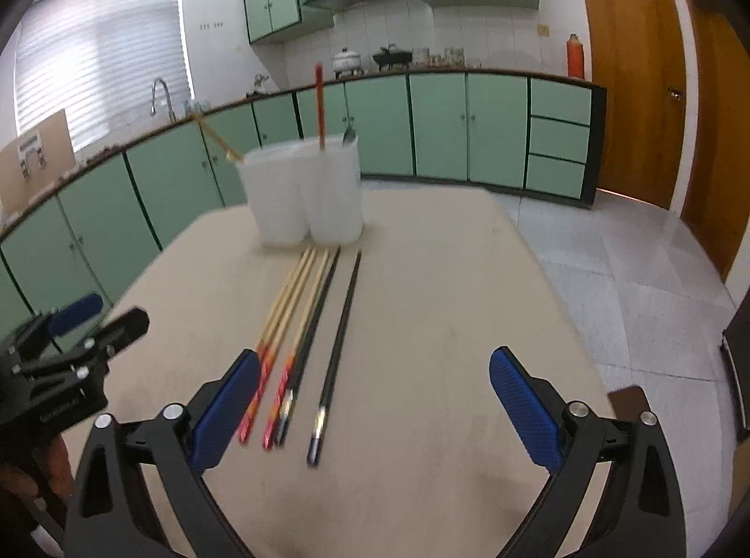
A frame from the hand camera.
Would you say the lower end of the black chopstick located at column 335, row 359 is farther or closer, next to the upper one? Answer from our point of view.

Closer

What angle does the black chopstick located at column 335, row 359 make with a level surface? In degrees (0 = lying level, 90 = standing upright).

0 degrees

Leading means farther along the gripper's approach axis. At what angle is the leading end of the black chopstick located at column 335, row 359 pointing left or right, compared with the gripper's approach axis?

6 degrees right

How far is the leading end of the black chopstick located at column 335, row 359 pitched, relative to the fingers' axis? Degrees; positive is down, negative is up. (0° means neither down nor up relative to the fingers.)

-21

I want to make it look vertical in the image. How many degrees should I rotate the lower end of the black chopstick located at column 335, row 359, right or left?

Turn it 13 degrees right

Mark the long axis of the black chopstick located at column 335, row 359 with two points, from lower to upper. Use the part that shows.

column 311, row 466 and column 361, row 250

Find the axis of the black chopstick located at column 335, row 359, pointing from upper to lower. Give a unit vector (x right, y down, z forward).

[-0.09, 0.62, -0.78]

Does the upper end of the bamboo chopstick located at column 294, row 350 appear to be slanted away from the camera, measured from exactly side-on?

Yes

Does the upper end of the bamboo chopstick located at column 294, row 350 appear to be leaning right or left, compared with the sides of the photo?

Right

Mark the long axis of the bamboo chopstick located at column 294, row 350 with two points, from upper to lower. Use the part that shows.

column 330, row 251 and column 263, row 449

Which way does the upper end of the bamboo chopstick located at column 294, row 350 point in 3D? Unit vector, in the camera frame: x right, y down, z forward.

[0.08, -0.61, 0.79]

